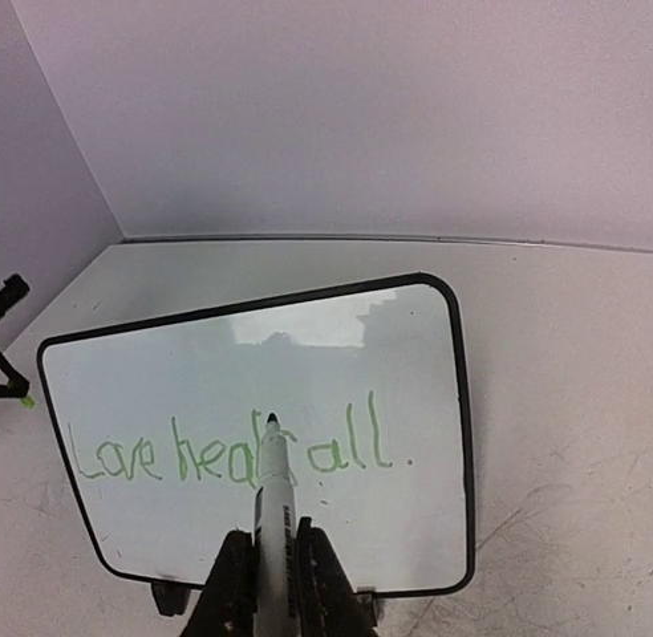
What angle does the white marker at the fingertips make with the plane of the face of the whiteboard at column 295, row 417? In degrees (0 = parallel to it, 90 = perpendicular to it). 73°
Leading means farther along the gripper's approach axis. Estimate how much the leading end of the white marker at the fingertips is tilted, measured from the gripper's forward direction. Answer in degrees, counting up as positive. -15
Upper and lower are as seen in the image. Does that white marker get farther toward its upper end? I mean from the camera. yep
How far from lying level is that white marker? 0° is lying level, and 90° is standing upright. 26°
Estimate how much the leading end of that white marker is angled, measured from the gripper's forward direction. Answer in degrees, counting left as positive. 0
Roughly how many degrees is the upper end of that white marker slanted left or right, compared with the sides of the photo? 0°
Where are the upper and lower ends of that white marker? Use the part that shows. column 274, row 414 and column 275, row 636
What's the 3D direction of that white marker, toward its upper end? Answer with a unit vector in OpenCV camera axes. x=-0.11, y=-0.20, z=0.97
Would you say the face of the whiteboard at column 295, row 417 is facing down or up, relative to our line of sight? down
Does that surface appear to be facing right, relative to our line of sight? nope
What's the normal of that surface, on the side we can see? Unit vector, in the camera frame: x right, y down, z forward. x=-0.17, y=0.13, z=-0.98
